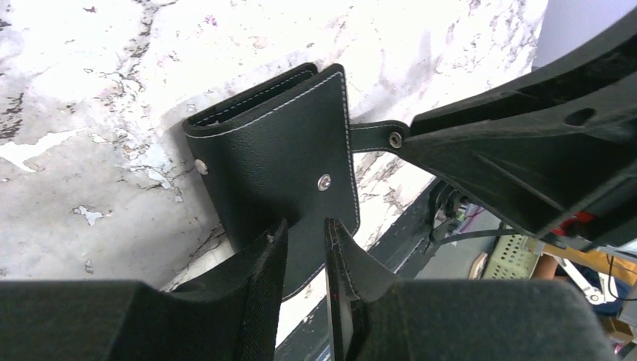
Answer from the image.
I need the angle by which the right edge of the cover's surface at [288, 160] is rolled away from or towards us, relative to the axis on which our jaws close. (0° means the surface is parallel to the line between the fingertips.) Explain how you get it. Normal (right, down, forward): x=0.70, y=0.33, z=-0.64
Line between the fingertips: x=1.00, y=0.00, z=0.00
Result: 44° away
